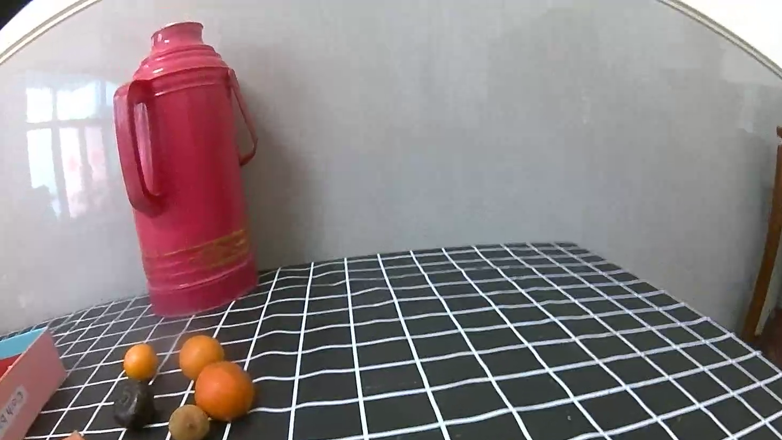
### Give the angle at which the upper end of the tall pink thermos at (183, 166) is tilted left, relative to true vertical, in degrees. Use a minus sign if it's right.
-2

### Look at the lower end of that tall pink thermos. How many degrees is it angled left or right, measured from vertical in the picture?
5° right

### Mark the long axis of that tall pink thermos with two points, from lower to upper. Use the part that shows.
(205, 310) and (181, 22)

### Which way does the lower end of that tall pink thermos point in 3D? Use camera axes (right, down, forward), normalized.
[0.01, 0.98, 0.20]

